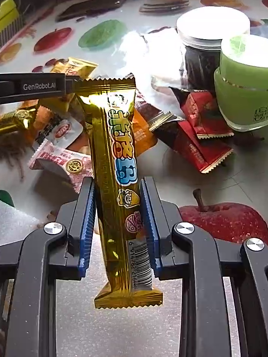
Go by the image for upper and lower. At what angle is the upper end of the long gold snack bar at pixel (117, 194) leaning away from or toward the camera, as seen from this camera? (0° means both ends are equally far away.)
3 degrees away from the camera.

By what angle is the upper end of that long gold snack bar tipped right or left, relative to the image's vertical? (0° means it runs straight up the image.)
7 degrees left.

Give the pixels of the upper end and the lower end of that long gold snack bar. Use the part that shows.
(103, 78) and (132, 308)

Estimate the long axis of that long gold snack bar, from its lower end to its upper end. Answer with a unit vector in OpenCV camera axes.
(-0.14, -0.99, 0.10)

